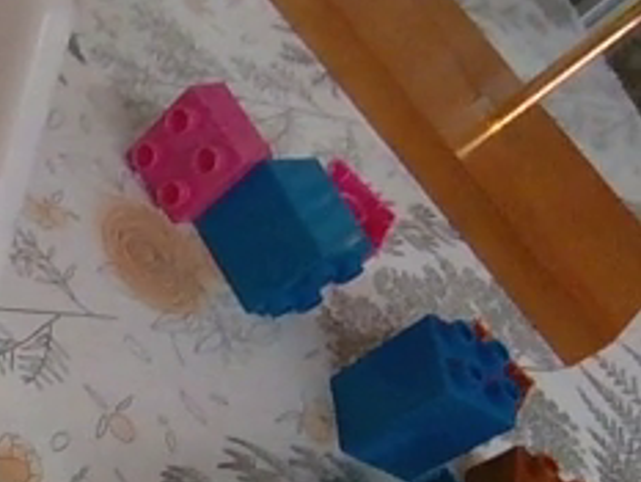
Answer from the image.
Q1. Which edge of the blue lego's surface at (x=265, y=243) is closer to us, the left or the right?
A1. Right

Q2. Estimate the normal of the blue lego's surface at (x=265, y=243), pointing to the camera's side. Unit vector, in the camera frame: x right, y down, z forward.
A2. x=-0.48, y=0.03, z=-0.88

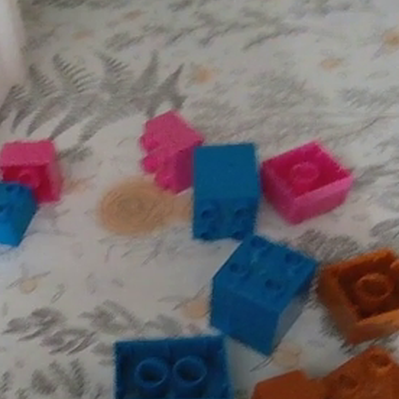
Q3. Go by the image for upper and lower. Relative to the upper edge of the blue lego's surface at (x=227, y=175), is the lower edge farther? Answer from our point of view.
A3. No

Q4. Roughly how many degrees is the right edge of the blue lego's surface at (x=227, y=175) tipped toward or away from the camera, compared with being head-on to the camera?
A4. Away by 2°

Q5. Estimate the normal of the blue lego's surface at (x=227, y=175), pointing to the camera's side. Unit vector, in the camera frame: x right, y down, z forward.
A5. x=-0.01, y=-0.69, z=-0.73

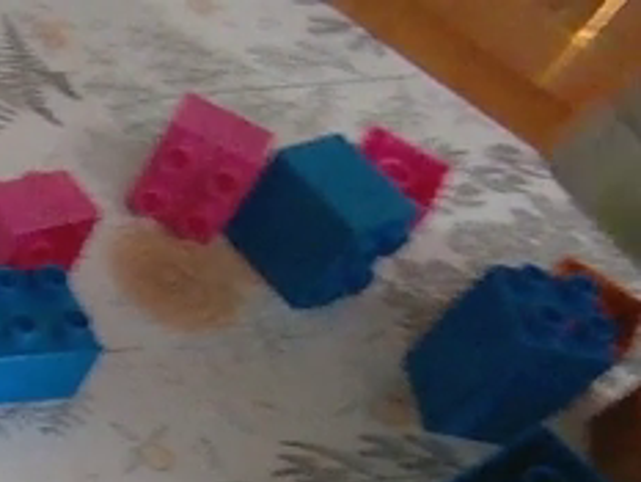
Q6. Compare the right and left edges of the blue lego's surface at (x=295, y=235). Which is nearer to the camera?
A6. Right

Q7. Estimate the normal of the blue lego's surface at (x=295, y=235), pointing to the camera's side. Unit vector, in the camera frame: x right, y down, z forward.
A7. x=-0.54, y=0.17, z=-0.82

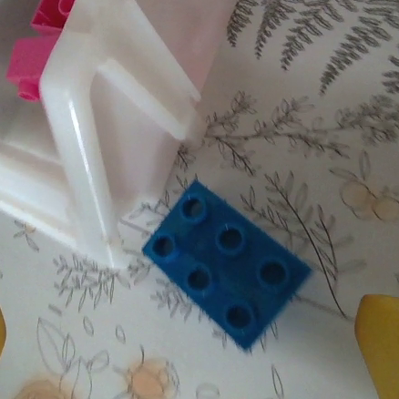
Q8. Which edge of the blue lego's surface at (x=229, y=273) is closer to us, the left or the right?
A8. Right

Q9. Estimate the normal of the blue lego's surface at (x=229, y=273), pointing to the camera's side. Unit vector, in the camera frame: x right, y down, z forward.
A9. x=-0.35, y=-0.20, z=-0.92

